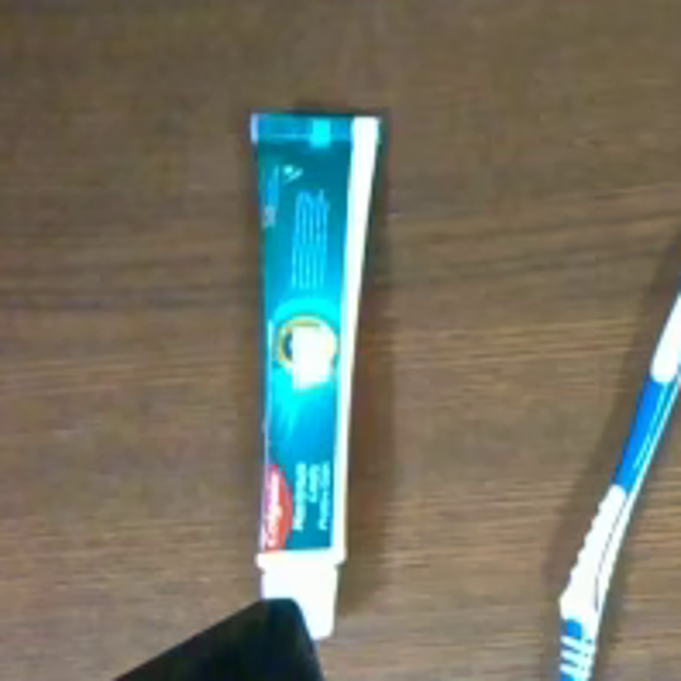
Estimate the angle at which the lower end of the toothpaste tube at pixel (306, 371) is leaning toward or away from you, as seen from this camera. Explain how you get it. Ends: lower (298, 640); upper (315, 113)
Axis, upper to lower (right, down, forward): (-0.01, 0.98, -0.19)
Result: Toward by 10 deg.
